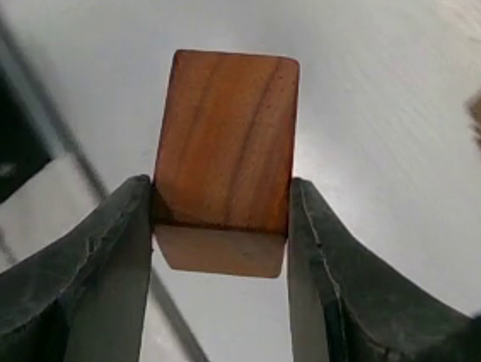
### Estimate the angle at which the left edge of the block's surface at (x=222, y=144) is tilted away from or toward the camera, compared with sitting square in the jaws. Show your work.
Normal (right, down, forward): x=-0.05, y=-0.30, z=-0.95
Line between the fingertips: x=1.00, y=0.00, z=-0.02
Result: 2 deg away

